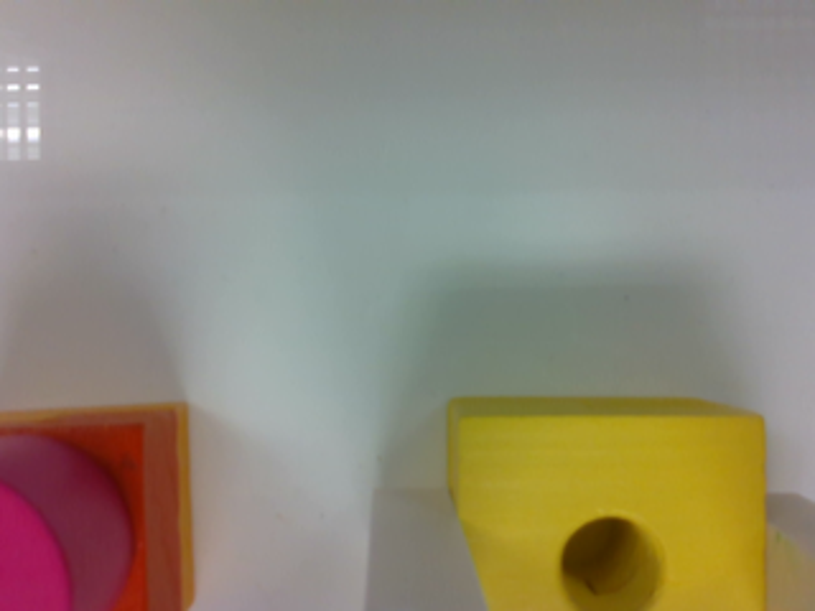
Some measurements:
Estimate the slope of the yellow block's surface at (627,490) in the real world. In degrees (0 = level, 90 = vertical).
1 degree.
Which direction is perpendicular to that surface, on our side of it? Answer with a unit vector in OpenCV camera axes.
x=0.00, y=0.02, z=-1.00
